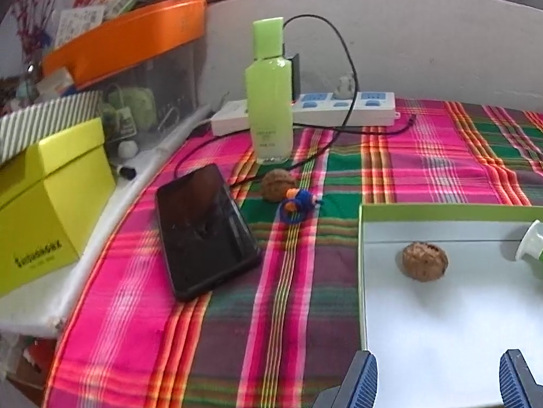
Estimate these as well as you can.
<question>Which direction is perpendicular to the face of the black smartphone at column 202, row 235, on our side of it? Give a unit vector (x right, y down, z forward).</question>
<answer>[-0.17, -0.78, -0.60]</answer>
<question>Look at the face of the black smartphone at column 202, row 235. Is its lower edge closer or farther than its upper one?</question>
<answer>Closer</answer>
